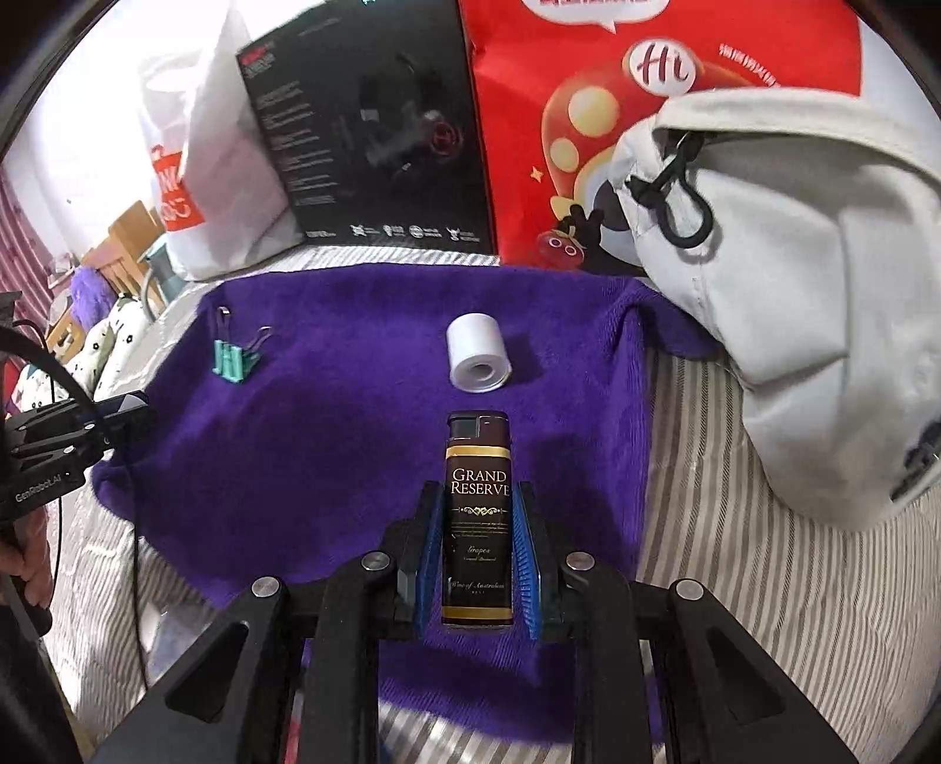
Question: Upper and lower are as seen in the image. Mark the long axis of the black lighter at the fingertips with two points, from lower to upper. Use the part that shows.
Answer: (476,627) and (478,411)

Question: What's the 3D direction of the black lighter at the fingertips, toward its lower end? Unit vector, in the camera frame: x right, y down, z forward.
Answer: [-0.02, 0.82, -0.57]

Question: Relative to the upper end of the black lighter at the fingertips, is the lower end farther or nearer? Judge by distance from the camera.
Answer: Nearer

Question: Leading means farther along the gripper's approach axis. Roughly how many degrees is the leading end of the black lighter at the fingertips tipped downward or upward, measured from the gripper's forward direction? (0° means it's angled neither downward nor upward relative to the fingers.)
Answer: 43° upward

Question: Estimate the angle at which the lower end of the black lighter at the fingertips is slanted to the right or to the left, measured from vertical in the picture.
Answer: 0°

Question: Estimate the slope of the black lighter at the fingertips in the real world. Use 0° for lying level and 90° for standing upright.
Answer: 1°

